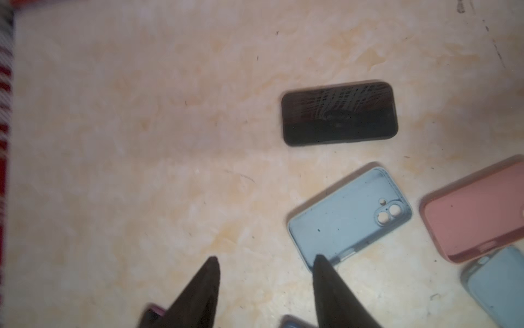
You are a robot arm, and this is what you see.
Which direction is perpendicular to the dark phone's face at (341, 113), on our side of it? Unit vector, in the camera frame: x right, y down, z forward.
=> x=-0.14, y=-0.08, z=-0.99
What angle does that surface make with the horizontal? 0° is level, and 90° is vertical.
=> 2 deg
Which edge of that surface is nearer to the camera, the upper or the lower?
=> lower
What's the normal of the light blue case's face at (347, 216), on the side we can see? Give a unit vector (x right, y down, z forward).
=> x=-0.12, y=-0.11, z=-0.99
